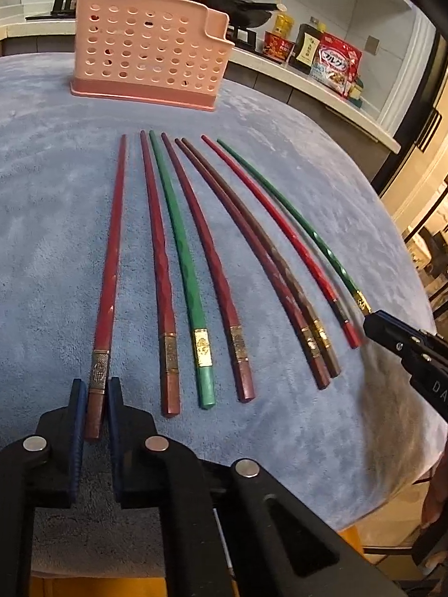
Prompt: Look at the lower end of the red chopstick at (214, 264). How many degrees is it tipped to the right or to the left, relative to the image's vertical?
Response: 18° right

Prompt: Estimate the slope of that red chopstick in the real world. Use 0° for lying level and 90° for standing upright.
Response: 1°

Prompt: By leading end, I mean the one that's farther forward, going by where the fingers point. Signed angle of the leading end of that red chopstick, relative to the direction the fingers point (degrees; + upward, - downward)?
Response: 47

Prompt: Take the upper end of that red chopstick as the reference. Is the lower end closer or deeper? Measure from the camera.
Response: Closer

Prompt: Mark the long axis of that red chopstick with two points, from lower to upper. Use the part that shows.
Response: (248, 401) and (162, 133)

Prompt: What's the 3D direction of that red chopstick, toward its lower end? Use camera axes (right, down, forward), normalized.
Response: [0.25, 0.86, -0.44]

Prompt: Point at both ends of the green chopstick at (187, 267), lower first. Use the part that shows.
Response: (208, 408) and (150, 130)

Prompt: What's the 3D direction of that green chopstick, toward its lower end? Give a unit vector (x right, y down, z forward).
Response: [0.21, 0.86, -0.46]

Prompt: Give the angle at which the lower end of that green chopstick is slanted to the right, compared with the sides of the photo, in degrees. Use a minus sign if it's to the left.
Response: 12

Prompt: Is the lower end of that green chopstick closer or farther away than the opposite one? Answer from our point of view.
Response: Closer

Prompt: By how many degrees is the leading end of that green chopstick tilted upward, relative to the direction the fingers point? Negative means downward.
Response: 46

